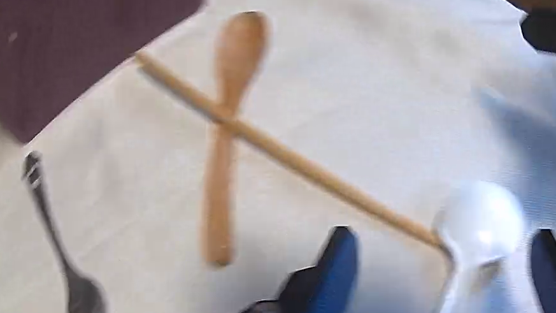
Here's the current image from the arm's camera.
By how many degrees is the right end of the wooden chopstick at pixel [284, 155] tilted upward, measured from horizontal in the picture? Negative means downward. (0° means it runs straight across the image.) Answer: -32
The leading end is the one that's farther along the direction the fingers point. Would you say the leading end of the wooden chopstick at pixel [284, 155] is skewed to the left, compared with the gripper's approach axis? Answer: yes
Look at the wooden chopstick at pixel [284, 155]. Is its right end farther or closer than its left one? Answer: closer
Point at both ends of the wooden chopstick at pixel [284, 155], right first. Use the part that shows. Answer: [444, 244] and [135, 54]
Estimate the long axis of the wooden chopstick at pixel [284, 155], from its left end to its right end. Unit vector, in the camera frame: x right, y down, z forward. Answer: [0.75, 0.45, -0.48]
